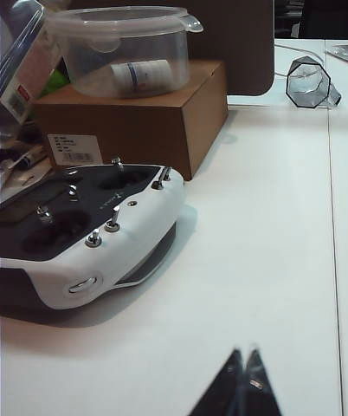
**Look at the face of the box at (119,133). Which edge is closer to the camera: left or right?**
Right

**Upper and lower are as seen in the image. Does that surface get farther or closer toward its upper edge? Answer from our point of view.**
Closer

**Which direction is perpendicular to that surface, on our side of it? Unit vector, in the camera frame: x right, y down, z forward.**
[-0.30, 0.54, -0.79]

